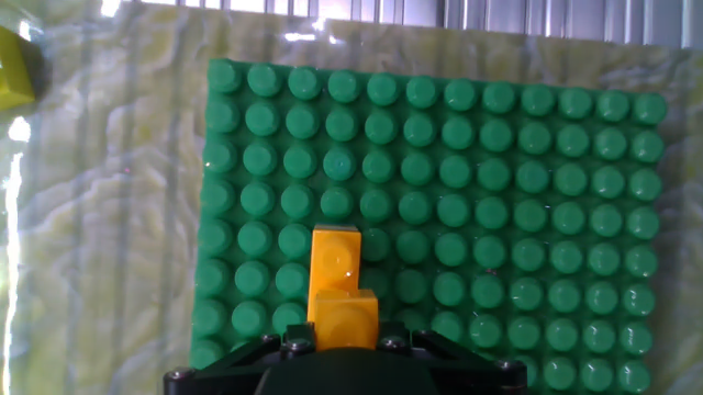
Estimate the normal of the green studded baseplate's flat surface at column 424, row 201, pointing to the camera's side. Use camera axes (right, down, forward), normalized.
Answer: (0.07, -0.02, -1.00)
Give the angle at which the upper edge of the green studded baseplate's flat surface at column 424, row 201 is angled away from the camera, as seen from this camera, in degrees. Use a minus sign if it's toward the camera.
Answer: 1
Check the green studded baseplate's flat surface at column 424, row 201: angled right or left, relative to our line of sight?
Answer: right
